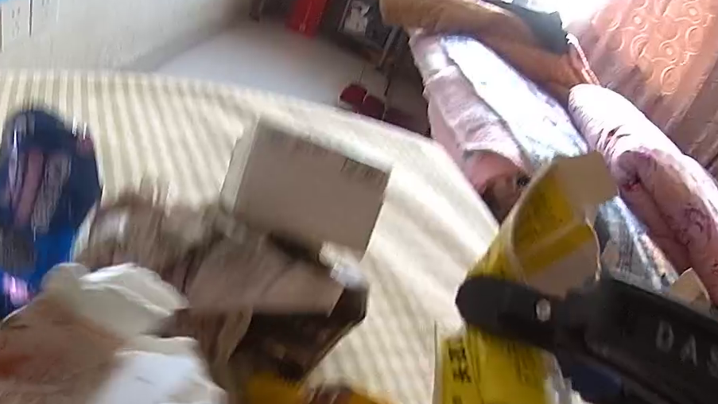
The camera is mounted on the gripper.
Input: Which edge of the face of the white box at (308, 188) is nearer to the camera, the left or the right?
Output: the left edge
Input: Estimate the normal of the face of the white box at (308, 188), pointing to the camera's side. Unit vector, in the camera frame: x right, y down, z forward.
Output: [0.33, 0.03, -0.94]
